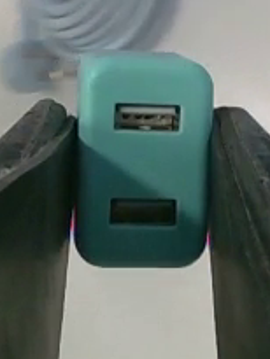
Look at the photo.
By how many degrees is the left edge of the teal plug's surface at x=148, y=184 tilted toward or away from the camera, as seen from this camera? 1 deg toward the camera
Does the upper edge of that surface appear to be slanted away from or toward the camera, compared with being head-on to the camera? toward the camera
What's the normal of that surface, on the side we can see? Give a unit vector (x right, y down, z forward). [0.01, 0.21, -0.98]
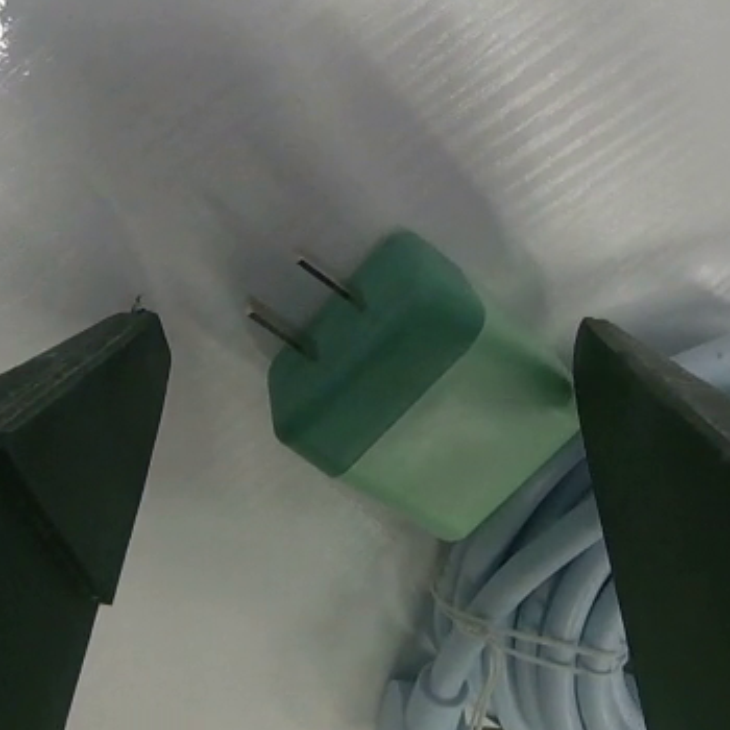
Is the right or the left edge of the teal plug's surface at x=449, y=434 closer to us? the left edge
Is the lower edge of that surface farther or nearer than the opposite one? farther
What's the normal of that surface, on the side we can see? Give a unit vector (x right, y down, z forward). [0.18, 0.48, -0.86]
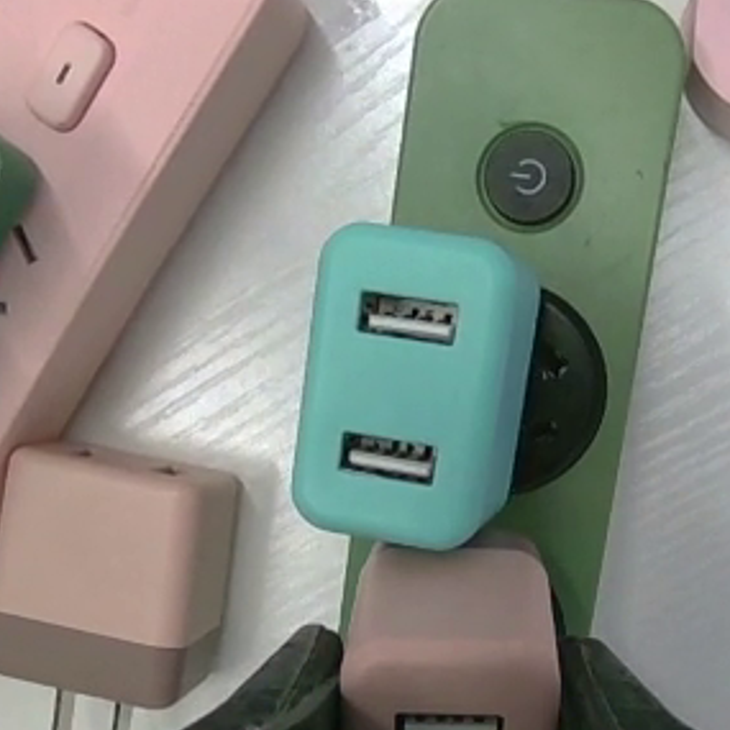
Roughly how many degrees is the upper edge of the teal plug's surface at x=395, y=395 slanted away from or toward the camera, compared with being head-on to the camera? 1 deg toward the camera
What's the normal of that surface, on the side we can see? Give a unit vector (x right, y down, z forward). [-0.22, 0.00, -0.98]
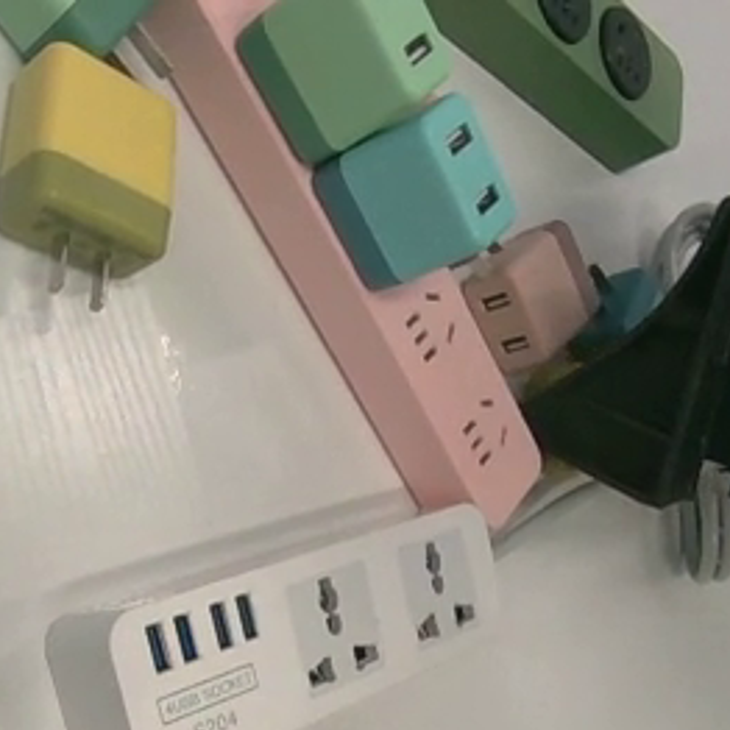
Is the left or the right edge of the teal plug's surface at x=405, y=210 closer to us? the right edge
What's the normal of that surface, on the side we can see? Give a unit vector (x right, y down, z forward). [-0.47, 0.48, -0.74]
